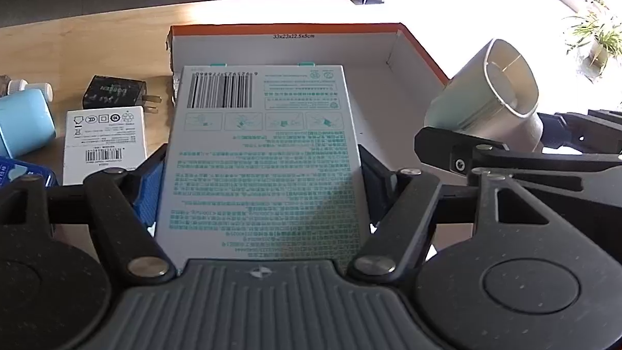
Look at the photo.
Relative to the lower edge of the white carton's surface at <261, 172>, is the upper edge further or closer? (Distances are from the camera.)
further
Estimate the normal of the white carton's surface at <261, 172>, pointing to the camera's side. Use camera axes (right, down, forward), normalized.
x=0.12, y=-0.45, z=-0.88
